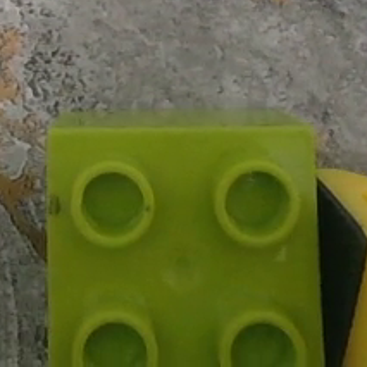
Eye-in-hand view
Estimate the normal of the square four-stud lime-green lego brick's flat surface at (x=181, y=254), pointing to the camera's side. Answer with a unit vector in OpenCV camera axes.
[0.12, 0.24, -0.96]
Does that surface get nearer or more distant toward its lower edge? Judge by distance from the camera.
More distant
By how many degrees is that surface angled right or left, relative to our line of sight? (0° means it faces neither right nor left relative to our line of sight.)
7 degrees right
